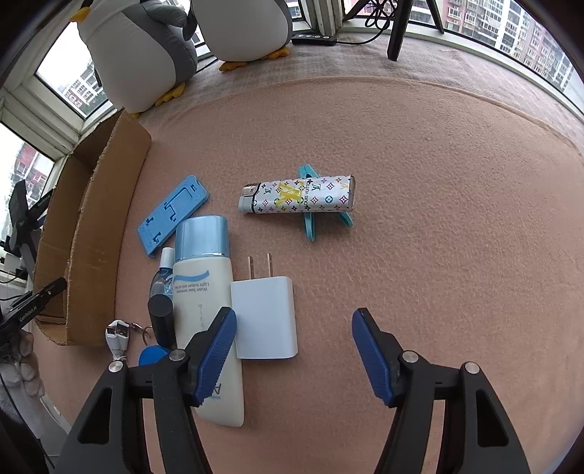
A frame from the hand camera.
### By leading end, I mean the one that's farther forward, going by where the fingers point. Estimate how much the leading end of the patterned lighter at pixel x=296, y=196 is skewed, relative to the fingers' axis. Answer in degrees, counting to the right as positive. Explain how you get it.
Ends: left x=238, y=200; right x=355, y=194
Axis, right to left (right, down, forward): [-0.87, -0.03, 0.49]
Fingers: [0.00, -0.19, 0.98]
Result: -61

